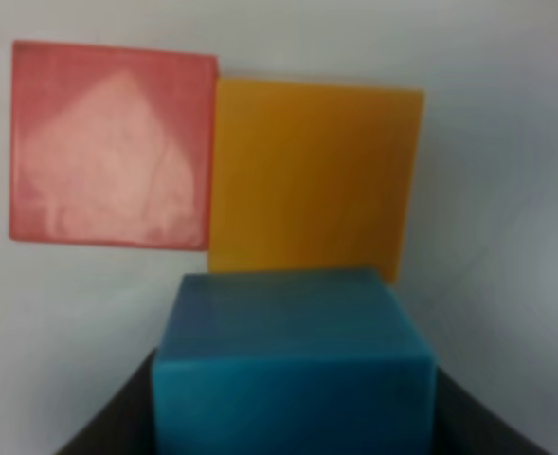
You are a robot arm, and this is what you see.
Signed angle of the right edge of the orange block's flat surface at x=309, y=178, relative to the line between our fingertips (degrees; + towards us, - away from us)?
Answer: -2
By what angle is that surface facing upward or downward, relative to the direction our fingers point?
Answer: up by 15°
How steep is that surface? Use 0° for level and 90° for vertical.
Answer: 3°
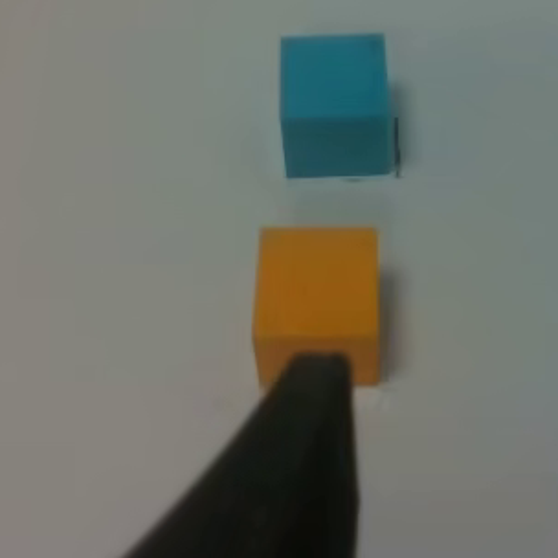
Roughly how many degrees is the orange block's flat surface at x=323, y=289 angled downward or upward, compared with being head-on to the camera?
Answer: up by 28°
